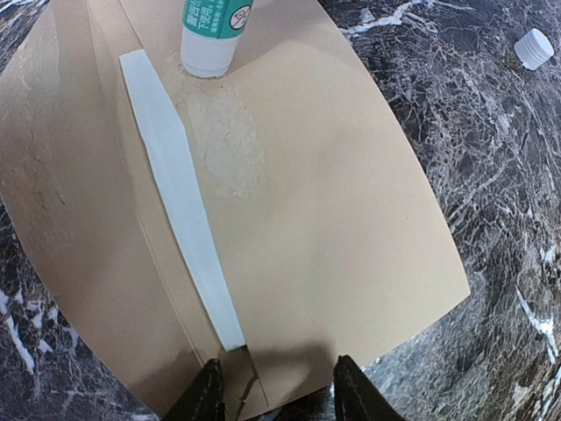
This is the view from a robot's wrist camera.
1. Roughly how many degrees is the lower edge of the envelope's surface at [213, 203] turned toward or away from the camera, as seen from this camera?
11° toward.
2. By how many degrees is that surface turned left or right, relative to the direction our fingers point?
8° right.
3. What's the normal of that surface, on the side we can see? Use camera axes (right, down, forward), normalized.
[0.12, -0.17, -0.98]
